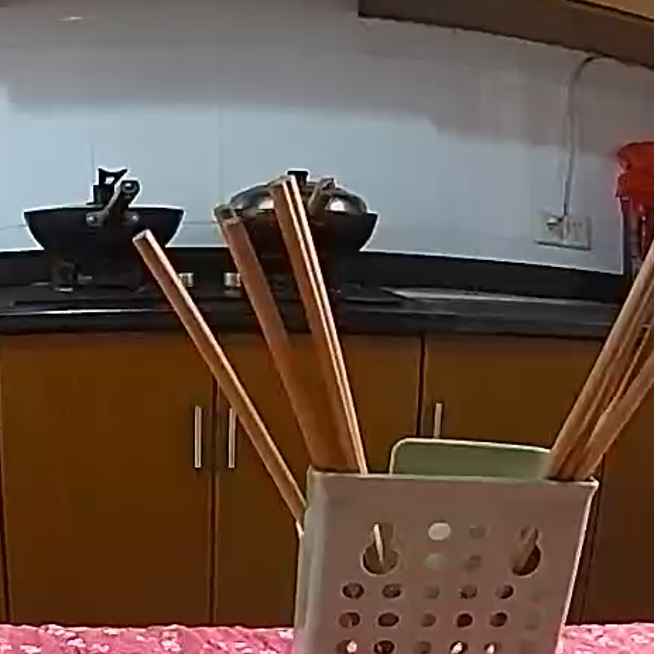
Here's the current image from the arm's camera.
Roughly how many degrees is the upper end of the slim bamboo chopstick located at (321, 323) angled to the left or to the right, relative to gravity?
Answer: 16° left
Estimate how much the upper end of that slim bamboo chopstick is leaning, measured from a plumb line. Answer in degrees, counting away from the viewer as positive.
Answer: -16
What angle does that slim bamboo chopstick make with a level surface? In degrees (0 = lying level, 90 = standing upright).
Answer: 68°
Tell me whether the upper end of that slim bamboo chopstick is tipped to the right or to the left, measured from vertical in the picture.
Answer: left
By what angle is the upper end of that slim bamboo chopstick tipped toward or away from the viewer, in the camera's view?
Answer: 20° toward
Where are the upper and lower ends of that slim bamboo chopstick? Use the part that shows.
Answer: (281, 175) and (357, 472)
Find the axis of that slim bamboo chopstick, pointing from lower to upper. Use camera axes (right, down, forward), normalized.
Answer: [-0.22, -0.91, -0.34]
